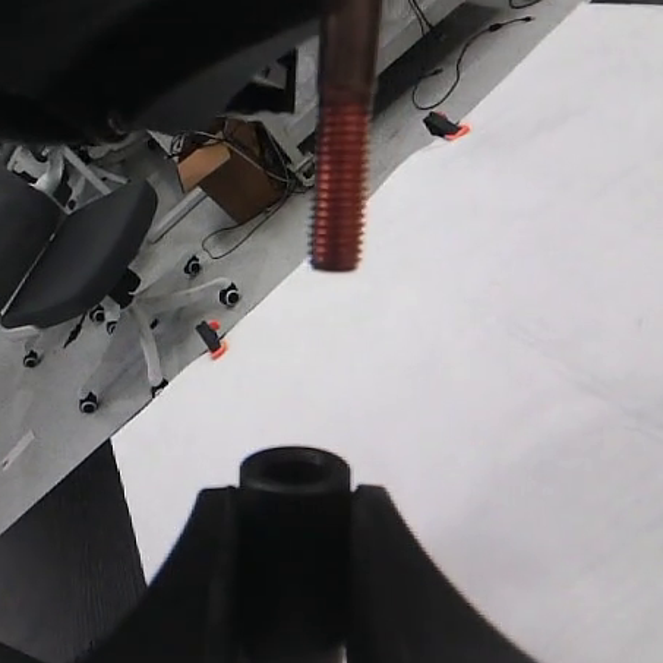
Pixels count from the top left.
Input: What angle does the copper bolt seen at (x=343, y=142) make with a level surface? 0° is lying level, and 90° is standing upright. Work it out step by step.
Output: Ends: upper (x=351, y=0); lower (x=337, y=271)
Axis, lower to upper (right, down, forward): (0.05, -0.97, -0.22)
Up: (-0.57, -0.61, -0.56)
Result: 43°
